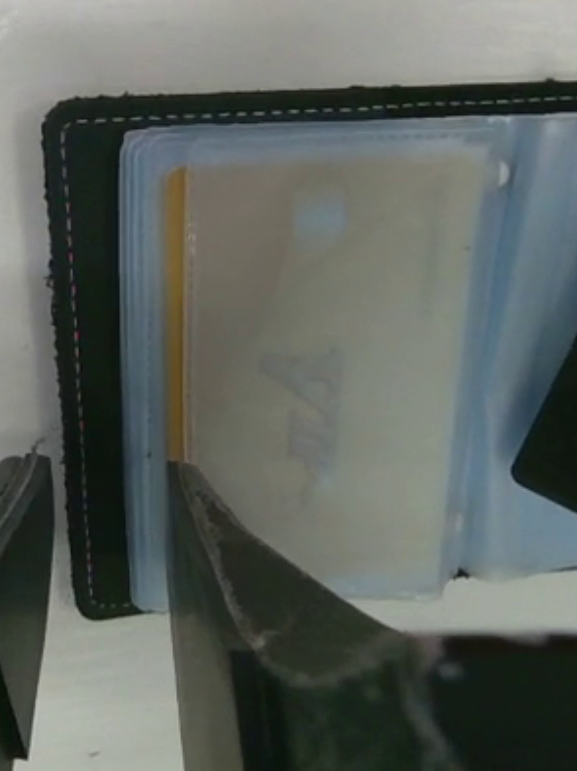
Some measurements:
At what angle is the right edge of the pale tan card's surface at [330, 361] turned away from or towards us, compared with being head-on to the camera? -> away from us by 18°
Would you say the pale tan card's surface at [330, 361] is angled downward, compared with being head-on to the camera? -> yes
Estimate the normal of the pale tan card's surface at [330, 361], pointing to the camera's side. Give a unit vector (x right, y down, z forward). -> x=0.25, y=0.37, z=-0.90
